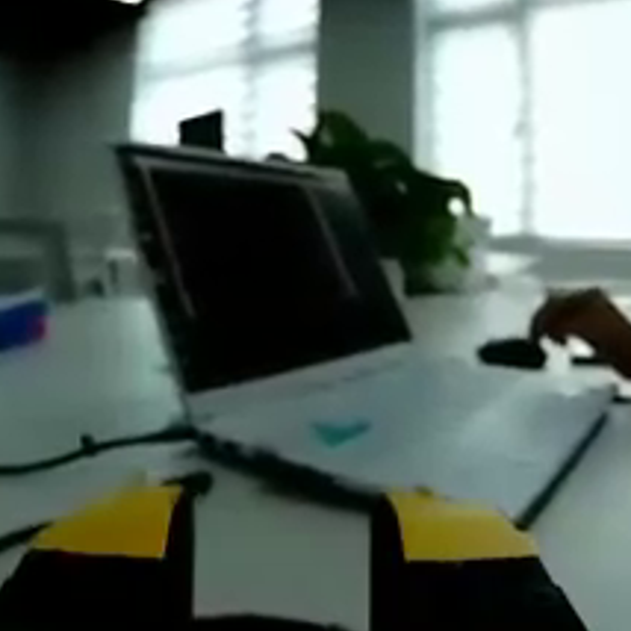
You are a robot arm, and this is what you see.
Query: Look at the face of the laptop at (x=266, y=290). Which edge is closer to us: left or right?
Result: the left edge
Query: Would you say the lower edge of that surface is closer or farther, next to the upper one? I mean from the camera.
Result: closer
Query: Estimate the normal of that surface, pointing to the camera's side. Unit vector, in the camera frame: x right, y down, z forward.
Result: x=0.72, y=-0.38, z=-0.58
